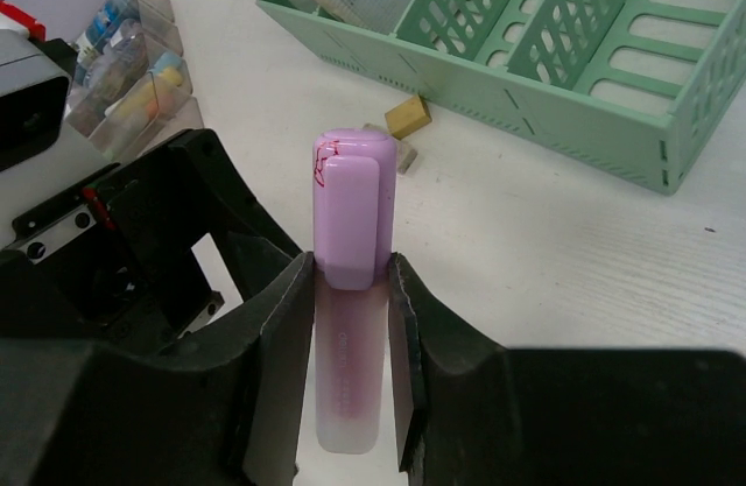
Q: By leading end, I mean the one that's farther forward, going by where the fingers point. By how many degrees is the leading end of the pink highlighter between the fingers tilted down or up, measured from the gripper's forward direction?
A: Up by 63°.
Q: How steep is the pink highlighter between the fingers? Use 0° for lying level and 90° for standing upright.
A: 33°.
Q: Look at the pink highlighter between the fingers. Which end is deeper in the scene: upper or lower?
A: Lower.
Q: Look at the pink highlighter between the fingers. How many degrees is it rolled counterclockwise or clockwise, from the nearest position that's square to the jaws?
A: Clockwise by 2°.
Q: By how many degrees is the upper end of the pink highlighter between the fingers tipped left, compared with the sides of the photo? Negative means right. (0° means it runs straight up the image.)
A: -1
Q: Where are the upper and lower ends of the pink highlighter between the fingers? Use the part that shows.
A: column 352, row 129 and column 348, row 453
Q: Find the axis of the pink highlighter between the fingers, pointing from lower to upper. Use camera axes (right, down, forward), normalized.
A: x=0.03, y=-0.88, z=-0.47
